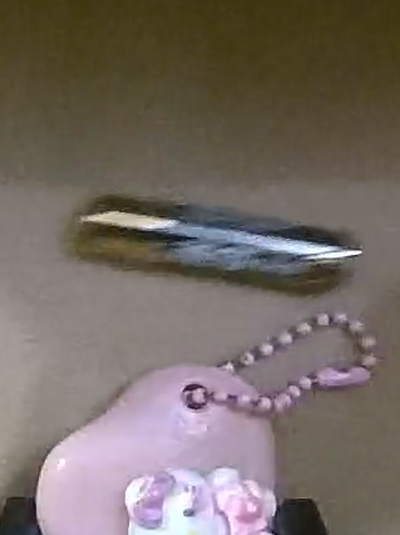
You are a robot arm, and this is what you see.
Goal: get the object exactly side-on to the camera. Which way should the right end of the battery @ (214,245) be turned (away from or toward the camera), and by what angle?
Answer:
turn it 3 degrees toward the camera
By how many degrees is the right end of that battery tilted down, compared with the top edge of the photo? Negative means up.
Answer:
10
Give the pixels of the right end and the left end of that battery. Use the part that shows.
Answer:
(357,271) and (70,221)
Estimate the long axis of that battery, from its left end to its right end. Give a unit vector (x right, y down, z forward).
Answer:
(0.98, 0.17, 0.04)
